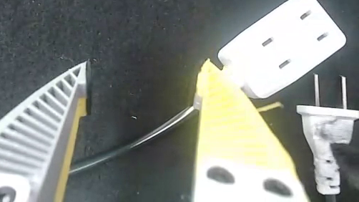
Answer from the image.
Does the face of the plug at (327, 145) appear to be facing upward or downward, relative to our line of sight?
downward
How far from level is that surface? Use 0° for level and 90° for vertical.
25 degrees
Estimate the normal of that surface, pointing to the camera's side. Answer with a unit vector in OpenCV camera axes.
x=-0.08, y=0.33, z=-0.94
